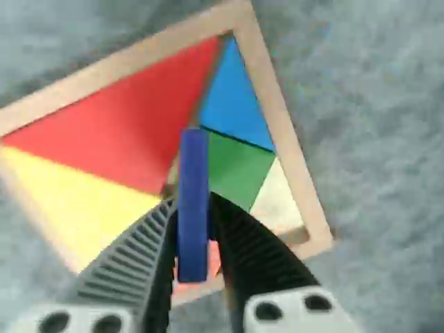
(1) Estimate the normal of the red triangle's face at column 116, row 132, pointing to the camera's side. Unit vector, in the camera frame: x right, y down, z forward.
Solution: [-0.03, 0.41, -0.91]
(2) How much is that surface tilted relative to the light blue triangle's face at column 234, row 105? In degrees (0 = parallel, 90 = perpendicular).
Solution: 2°.
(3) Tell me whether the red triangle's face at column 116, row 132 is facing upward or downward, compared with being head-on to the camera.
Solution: Downward.
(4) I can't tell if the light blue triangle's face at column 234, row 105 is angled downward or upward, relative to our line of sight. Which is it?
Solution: Downward.
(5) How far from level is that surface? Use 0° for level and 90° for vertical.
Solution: 3°.
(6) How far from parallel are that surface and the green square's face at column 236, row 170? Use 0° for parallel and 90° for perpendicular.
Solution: 1°.
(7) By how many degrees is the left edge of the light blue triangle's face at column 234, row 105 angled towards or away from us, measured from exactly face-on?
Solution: 3° towards us.
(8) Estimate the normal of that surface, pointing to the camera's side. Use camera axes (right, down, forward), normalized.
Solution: [0.01, 0.40, -0.91]
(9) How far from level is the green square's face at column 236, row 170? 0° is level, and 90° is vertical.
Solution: 2°.
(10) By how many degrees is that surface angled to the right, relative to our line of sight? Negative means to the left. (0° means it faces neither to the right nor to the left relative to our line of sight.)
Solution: 3
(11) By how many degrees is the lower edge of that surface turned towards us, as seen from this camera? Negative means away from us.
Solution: -24
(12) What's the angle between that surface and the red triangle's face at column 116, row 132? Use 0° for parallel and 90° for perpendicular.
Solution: 2°.
